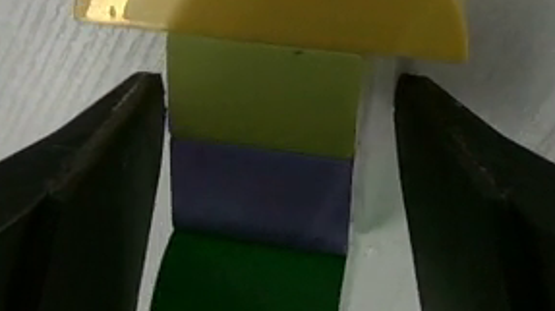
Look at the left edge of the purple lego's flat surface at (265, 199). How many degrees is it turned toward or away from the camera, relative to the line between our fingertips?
8° away.
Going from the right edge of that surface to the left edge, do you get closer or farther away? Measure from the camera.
Farther away.
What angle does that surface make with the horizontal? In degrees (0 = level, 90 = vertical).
4°.
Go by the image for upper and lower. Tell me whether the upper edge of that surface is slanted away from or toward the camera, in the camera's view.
Toward.
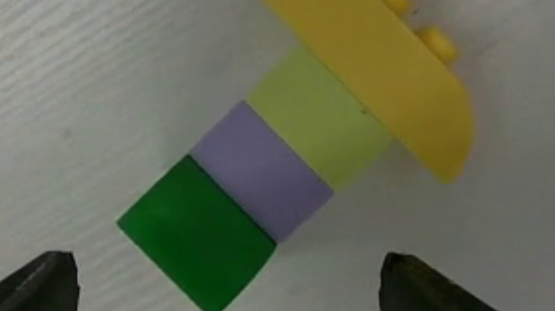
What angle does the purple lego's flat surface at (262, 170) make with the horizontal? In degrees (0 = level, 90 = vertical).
4°.
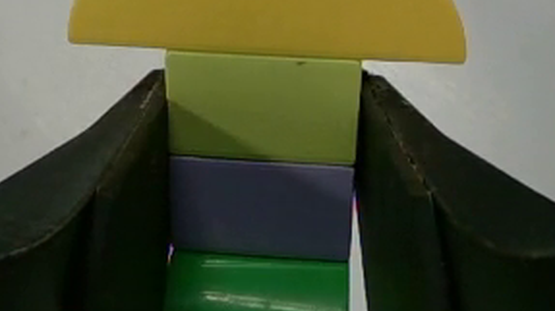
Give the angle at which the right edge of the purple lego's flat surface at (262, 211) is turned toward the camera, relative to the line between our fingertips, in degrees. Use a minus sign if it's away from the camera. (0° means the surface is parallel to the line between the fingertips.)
2
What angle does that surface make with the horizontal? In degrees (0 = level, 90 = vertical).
37°.
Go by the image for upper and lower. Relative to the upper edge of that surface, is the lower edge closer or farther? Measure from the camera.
Farther.
